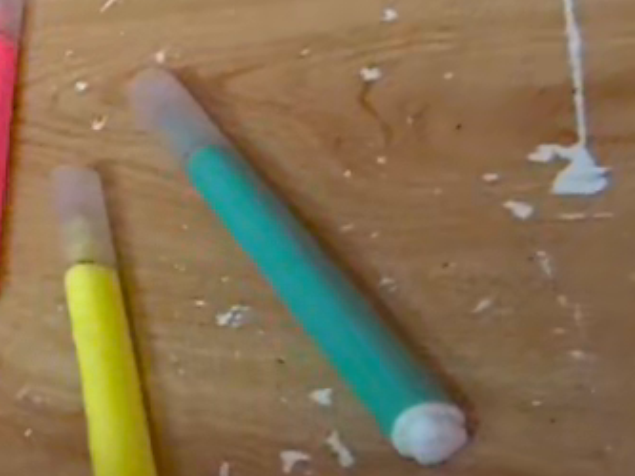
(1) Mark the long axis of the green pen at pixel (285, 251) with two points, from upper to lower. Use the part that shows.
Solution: (141, 72) and (450, 457)
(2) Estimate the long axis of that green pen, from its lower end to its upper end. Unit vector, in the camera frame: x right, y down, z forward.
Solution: (-0.48, -0.64, 0.61)
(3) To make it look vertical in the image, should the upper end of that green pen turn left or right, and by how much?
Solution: Turn it right by 39 deg.
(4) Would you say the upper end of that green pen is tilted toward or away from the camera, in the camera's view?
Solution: Away from the camera.
